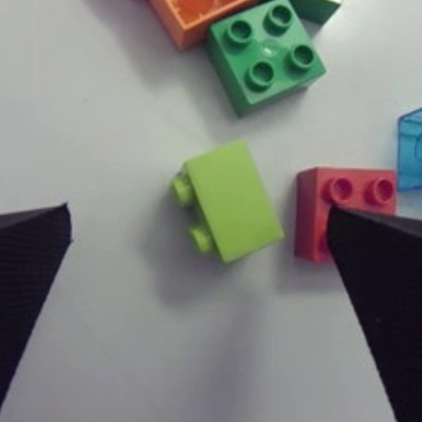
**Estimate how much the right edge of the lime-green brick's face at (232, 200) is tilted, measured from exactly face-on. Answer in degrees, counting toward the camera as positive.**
-11

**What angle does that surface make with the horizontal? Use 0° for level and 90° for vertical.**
1 deg

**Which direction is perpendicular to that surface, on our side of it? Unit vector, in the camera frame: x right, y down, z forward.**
(0.14, 0.00, -0.99)

